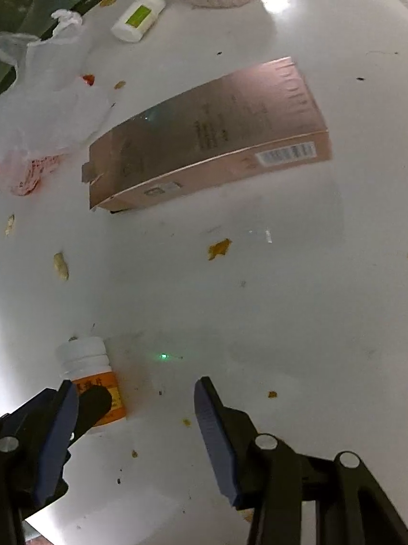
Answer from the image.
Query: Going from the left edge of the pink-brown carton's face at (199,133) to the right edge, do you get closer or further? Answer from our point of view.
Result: closer
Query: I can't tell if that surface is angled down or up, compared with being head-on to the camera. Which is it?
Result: up
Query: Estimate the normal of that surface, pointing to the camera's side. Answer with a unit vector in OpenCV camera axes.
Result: (-0.45, -0.09, -0.89)
